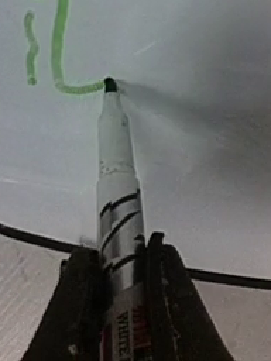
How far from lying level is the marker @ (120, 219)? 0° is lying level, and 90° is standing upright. 33°
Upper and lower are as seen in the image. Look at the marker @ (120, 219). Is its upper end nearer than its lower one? no
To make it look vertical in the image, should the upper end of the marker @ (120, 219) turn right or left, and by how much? turn it 5° right
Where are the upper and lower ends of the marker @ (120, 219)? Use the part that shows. (108, 78) and (132, 360)
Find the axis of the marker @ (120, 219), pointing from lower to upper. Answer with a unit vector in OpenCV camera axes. (-0.09, -0.72, 0.69)
